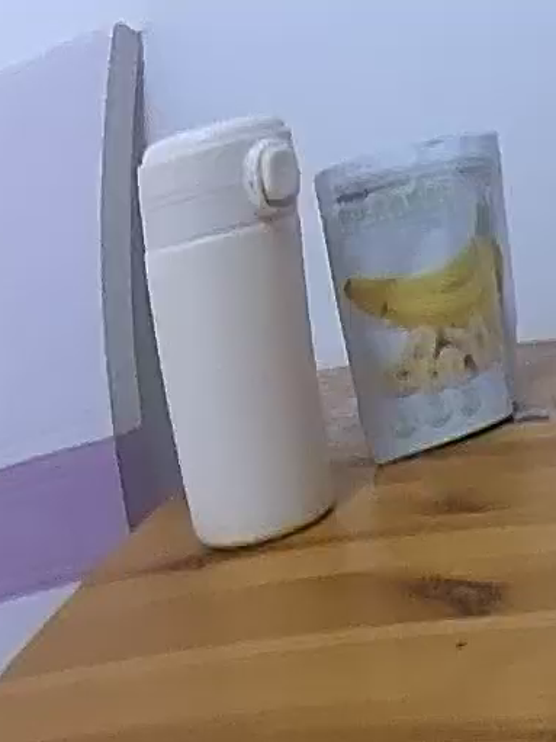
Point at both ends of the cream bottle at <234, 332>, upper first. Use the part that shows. <214, 124> and <269, 541>
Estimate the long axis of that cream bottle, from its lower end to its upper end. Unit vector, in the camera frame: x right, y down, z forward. (-0.19, -0.96, -0.22)
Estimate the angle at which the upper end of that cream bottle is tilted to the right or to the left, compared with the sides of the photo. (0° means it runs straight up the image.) 8° left
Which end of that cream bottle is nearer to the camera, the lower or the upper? upper
